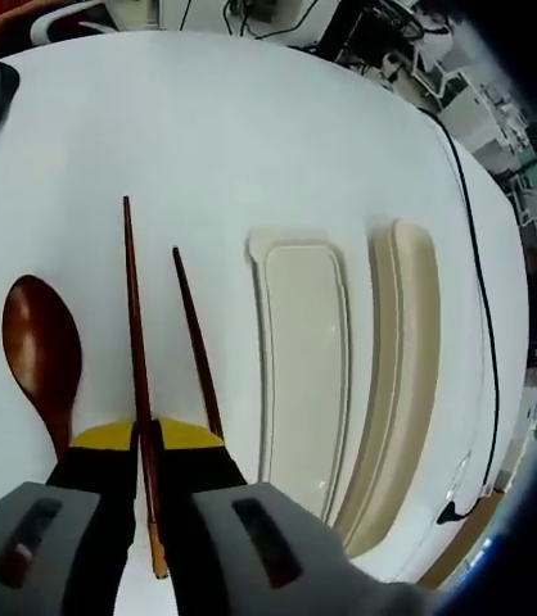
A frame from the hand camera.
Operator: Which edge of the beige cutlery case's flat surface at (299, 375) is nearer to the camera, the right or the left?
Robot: the left edge
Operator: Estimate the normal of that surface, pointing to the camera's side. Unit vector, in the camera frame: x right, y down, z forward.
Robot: x=0.39, y=-0.08, z=-0.92
